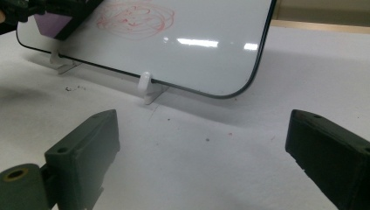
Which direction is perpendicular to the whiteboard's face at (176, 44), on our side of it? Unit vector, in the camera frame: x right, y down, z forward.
[-0.41, -0.04, -0.91]
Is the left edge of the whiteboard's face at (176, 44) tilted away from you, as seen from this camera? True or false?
True.
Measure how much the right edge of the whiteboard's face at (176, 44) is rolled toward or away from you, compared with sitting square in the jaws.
25 degrees toward.
